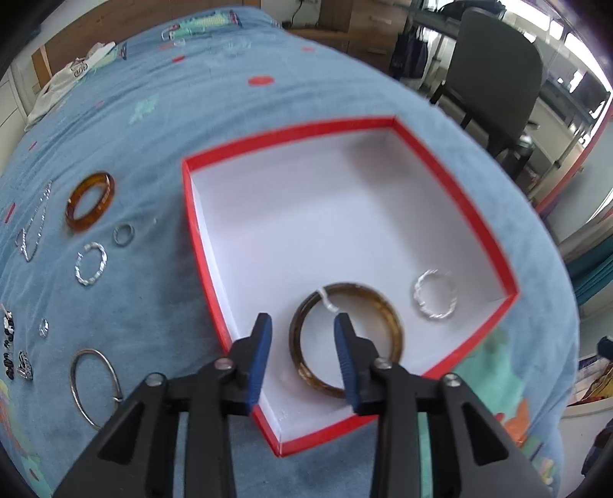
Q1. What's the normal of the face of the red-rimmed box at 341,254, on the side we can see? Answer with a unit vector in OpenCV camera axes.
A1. x=0.07, y=-0.44, z=-0.89

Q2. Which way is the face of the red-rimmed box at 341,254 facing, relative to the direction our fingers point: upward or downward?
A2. Upward

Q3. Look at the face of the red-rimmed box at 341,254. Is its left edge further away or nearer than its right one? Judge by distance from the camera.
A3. Nearer

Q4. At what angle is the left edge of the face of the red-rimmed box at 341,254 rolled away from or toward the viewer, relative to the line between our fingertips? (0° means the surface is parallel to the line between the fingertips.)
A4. Toward the viewer by 3 deg

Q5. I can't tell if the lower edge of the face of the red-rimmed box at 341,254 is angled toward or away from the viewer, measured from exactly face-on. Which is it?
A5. Toward the viewer

